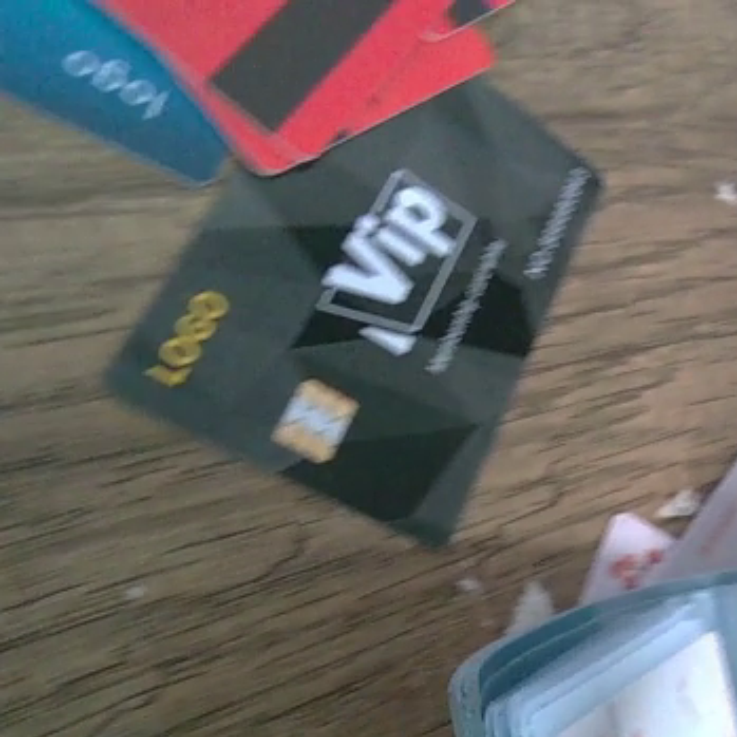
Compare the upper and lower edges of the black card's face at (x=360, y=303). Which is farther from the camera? upper
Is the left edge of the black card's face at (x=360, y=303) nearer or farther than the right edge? nearer
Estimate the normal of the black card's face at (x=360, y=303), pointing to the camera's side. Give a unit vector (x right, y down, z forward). x=0.28, y=-0.28, z=-0.92
